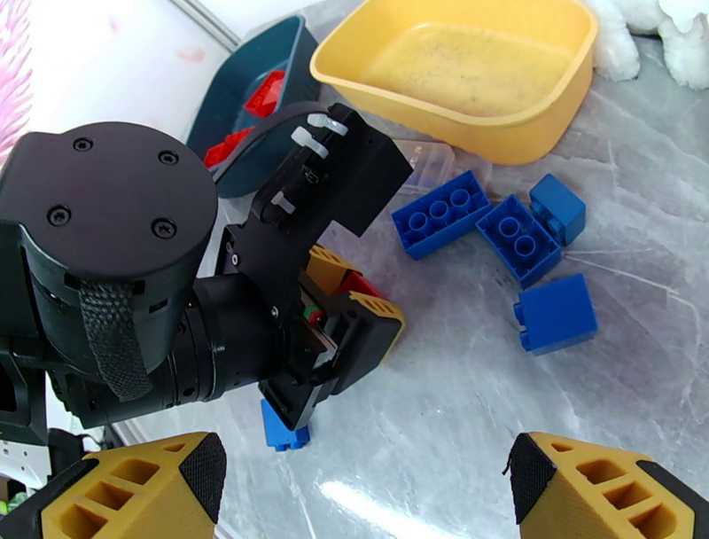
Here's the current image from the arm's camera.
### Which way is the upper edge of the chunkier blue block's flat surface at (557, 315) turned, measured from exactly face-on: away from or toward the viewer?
away

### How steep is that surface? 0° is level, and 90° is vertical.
0 degrees

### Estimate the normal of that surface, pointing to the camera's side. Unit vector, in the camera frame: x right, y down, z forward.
(-0.51, -0.32, -0.80)

